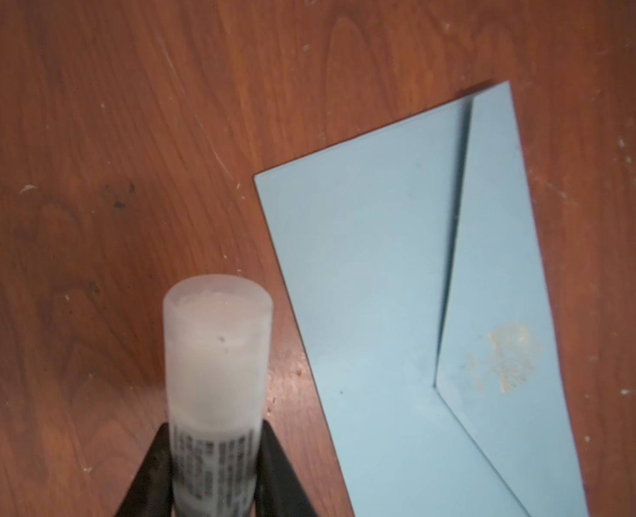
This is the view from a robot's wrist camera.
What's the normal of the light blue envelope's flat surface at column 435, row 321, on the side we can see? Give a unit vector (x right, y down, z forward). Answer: x=0.37, y=0.08, z=-0.93
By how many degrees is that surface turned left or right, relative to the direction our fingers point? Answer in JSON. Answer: {"direction": "right", "degrees": 2}
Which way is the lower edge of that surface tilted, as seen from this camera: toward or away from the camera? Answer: Away
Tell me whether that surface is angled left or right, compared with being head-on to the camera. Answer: Right
